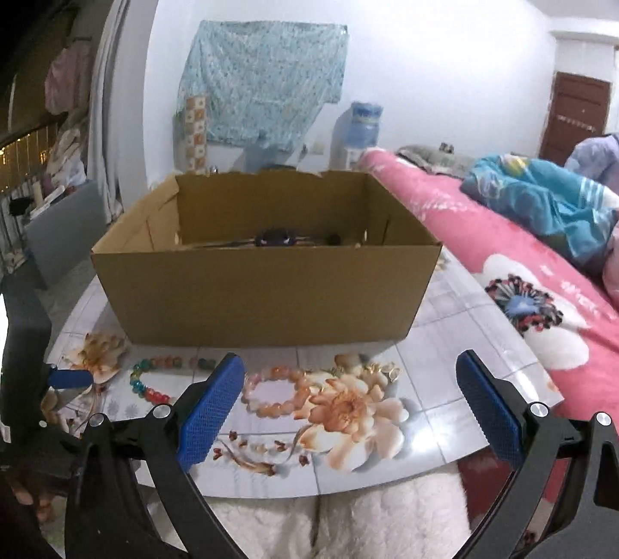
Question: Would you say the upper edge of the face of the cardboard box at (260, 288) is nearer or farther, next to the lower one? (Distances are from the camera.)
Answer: Nearer

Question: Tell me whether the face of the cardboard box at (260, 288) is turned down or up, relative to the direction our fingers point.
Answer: Down

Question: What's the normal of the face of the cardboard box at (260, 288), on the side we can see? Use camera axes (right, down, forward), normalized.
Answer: (0.06, 0.64, -0.76)

